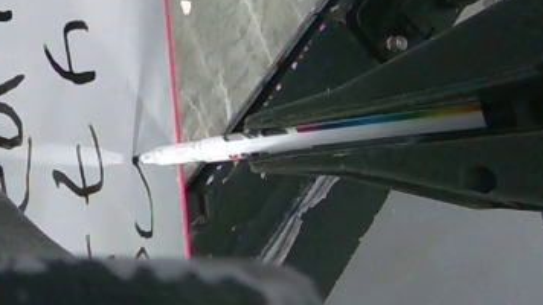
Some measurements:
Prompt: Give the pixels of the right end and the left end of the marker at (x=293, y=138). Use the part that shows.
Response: (x=482, y=113) and (x=138, y=159)

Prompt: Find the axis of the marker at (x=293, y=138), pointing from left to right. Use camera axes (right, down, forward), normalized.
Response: [0.94, -0.16, -0.30]

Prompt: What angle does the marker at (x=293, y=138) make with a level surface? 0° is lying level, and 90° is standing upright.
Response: 60 degrees.

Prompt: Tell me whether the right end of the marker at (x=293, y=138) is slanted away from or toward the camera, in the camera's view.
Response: Toward.

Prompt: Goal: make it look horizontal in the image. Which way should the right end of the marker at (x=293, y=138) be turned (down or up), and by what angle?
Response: Turn it 8 degrees down.

